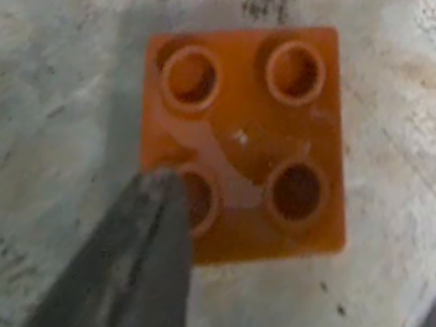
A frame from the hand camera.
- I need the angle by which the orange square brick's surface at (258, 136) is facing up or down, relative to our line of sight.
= Up by 5°
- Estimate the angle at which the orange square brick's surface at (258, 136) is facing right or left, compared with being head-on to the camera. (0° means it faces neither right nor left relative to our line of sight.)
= Right by 2°
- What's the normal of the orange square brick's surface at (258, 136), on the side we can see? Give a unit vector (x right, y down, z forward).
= (0.00, -0.07, -1.00)
